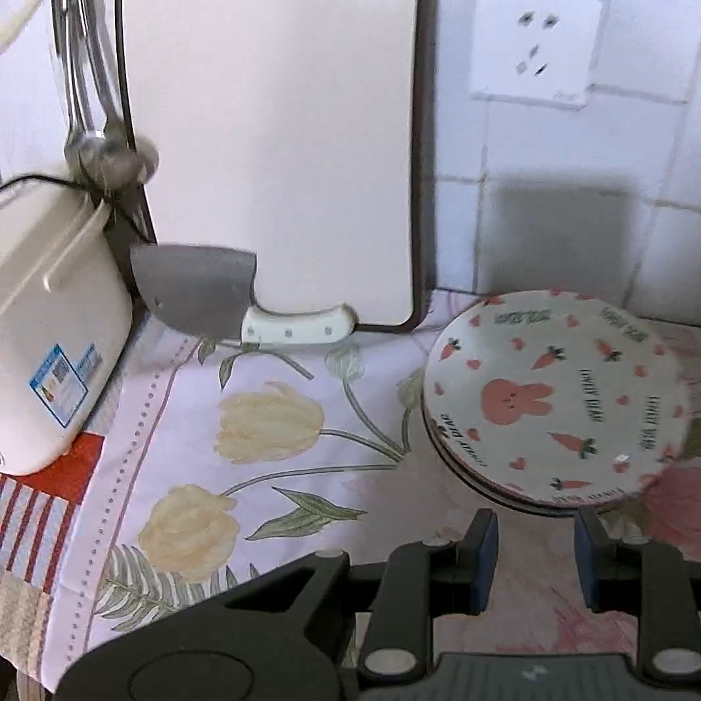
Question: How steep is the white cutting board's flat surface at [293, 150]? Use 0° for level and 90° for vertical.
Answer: 81°

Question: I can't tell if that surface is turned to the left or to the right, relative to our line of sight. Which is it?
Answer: to the left

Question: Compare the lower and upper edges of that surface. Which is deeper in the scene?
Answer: the lower edge

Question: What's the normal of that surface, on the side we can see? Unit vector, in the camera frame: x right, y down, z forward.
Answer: [-0.28, 0.63, -0.73]

